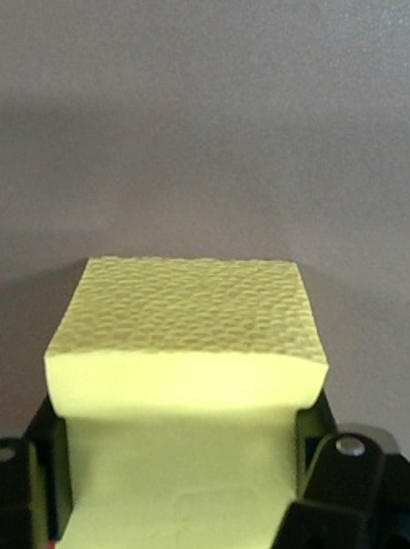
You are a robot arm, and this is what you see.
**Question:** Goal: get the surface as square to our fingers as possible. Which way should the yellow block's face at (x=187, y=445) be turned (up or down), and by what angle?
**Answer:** turn it 6° up

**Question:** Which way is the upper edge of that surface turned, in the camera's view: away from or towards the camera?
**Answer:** towards

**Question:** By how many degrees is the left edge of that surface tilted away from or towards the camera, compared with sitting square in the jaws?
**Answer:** 4° towards

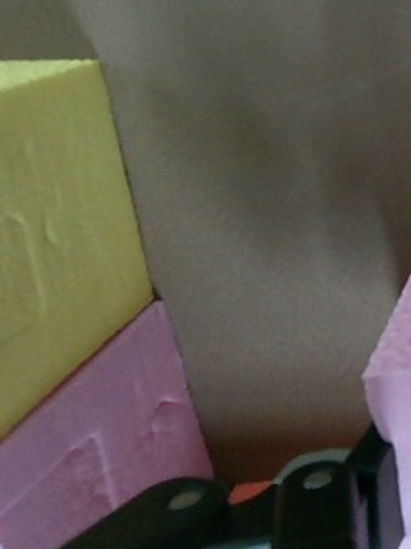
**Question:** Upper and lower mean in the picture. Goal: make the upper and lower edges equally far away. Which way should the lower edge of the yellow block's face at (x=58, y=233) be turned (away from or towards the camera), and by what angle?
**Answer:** turn it 1° away from the camera

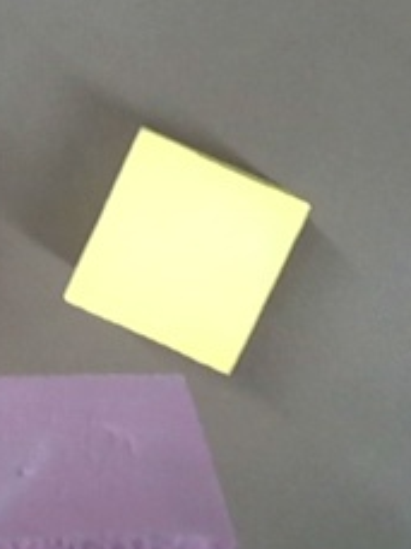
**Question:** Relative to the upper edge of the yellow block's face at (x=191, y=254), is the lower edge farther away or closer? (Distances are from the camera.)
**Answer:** farther away

